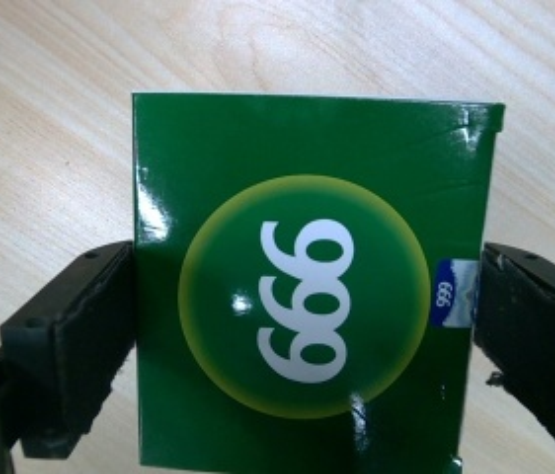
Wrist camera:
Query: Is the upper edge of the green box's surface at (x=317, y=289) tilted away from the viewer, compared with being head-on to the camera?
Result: no
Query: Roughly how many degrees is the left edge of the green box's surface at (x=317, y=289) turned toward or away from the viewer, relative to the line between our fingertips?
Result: 4 deg away
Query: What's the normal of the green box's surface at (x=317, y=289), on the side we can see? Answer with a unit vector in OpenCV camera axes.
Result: (-0.03, 0.18, -0.98)
